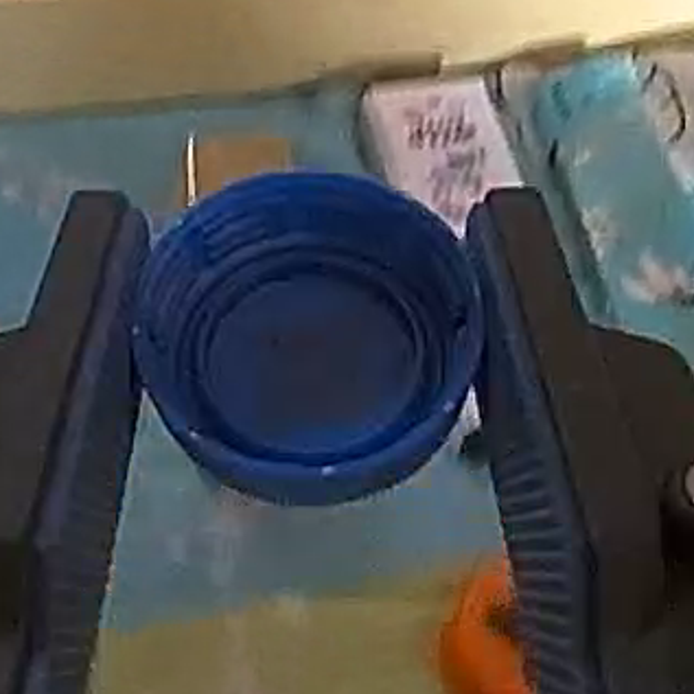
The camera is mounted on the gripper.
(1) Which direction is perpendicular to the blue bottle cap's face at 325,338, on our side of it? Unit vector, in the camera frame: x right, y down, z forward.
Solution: x=0.06, y=-0.04, z=-1.00
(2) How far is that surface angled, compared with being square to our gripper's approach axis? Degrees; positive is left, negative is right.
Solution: -2
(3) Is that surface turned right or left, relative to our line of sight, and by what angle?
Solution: 2 deg right
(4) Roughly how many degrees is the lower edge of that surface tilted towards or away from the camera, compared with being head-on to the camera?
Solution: 3 deg towards the camera
